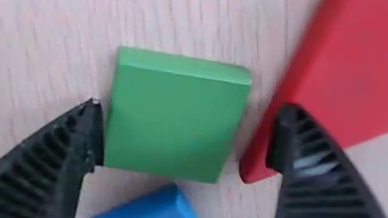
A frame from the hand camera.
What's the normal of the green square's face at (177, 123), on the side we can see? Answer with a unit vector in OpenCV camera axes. (0.10, 0.55, -0.83)
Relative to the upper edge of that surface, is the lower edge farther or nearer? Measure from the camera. Farther.
